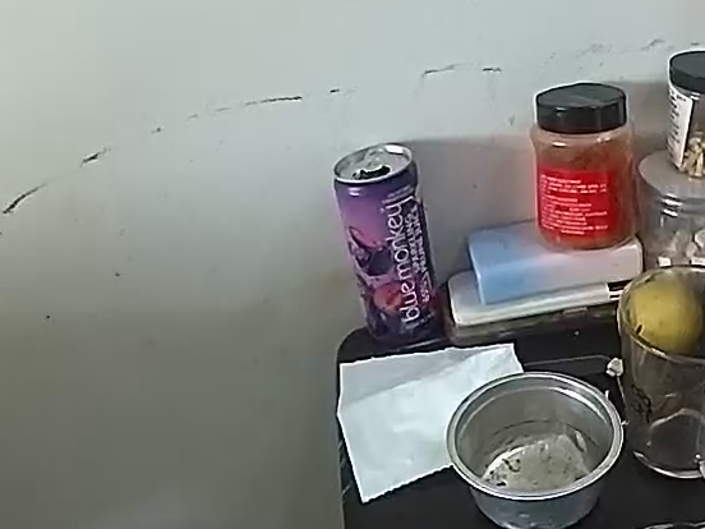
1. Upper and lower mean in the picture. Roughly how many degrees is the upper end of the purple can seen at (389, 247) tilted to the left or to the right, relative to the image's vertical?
Left by 13 deg.
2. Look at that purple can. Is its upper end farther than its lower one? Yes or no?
No.
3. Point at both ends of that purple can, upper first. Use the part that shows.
(368, 147) and (412, 347)
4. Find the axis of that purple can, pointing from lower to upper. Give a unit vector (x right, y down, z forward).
(-0.23, -0.84, -0.50)
